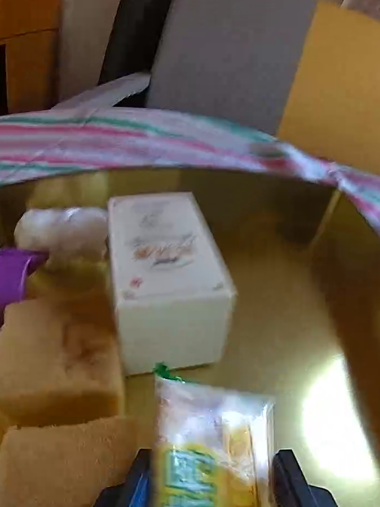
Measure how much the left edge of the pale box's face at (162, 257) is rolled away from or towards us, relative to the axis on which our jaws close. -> 7 degrees towards
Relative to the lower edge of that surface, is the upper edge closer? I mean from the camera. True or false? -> false
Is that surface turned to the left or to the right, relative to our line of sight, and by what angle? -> 2 degrees right
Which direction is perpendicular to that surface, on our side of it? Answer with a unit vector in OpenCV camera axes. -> [0.08, -0.78, -0.62]
